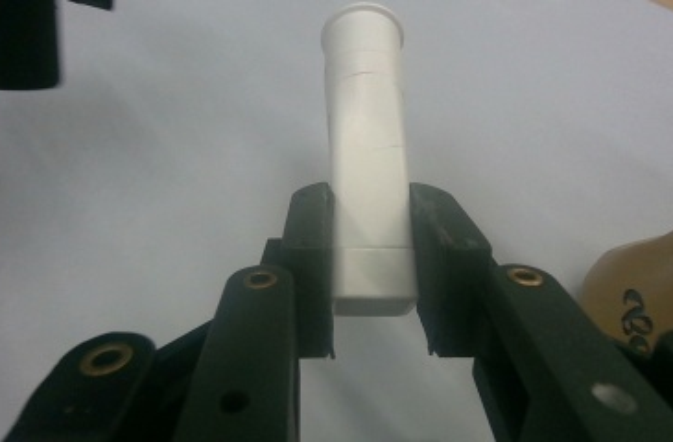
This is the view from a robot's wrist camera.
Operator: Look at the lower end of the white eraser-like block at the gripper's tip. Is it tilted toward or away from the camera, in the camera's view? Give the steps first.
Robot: Ends: lower (379, 315); upper (359, 4)
Axis, upper to lower (right, down, forward): (0.02, 0.91, -0.40)
Result: Toward the camera.
